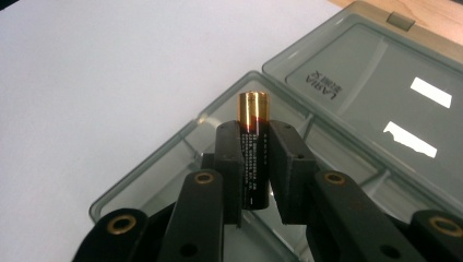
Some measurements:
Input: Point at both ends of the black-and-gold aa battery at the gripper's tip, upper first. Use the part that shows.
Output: 255,91 and 257,209
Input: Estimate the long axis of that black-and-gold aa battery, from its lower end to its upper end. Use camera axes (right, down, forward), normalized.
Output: (0.00, -0.99, 0.12)
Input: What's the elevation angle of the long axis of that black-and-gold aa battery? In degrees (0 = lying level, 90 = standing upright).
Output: 19 deg
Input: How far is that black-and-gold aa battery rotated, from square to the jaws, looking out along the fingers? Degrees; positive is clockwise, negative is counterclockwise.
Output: 0
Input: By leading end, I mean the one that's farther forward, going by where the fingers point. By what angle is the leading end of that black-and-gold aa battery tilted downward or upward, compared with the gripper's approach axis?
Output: 65 deg upward
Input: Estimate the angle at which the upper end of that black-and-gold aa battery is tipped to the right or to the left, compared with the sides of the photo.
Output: 1 deg to the left
